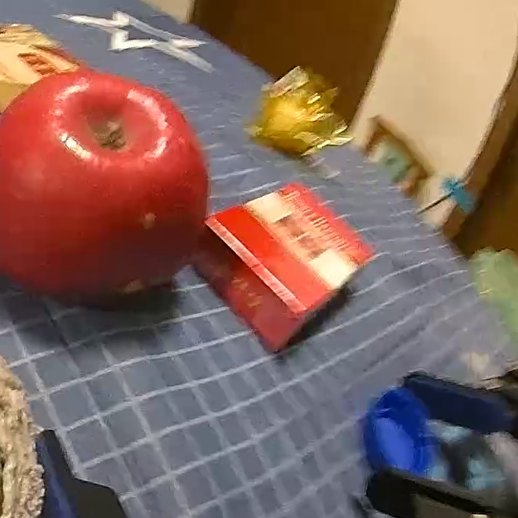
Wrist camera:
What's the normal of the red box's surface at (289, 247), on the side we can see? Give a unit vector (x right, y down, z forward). x=0.48, y=-0.69, z=-0.54
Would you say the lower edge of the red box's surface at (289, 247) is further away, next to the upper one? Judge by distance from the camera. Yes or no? No
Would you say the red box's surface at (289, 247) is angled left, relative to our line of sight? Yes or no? No
